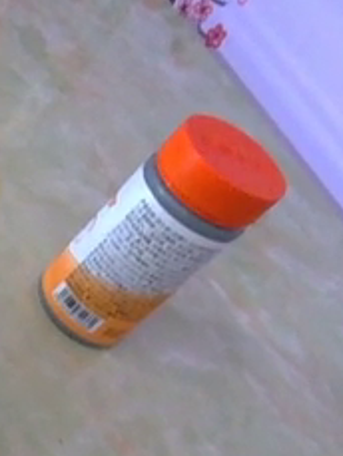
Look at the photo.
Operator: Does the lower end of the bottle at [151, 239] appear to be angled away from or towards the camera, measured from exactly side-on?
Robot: Away from the camera.
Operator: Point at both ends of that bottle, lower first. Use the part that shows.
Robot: [63, 330] and [249, 137]
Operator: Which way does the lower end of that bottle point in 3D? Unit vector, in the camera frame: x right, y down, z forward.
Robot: x=-0.60, y=0.68, z=0.42
